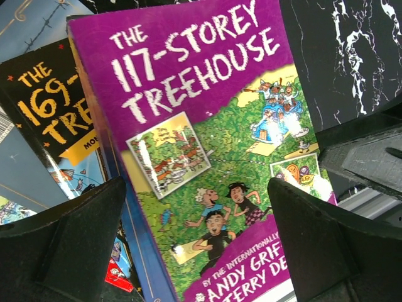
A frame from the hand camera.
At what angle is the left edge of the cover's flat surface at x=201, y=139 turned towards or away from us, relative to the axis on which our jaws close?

20° towards

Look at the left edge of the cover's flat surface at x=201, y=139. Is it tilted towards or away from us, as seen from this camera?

towards

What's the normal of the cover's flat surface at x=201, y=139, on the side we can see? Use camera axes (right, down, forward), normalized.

(0.34, 0.03, -0.94)

